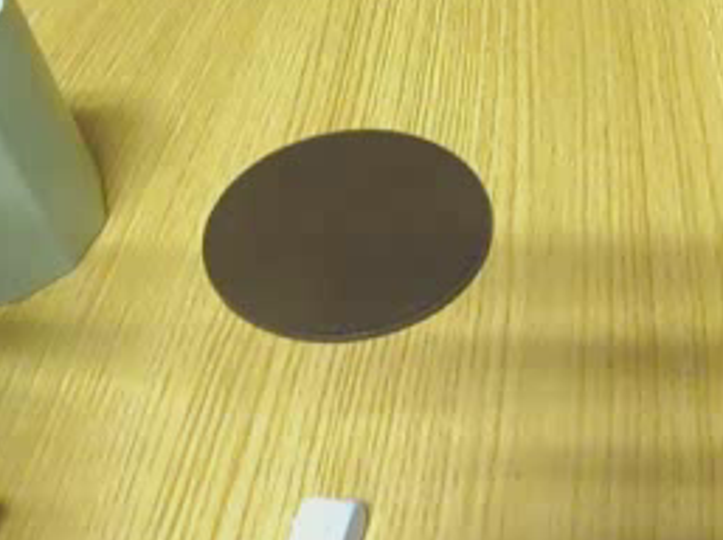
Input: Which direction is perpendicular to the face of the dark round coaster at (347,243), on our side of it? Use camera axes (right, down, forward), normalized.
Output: x=-0.12, y=-0.62, z=-0.78
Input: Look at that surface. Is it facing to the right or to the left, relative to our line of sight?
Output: to the left
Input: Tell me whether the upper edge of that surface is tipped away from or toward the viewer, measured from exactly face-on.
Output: away from the viewer
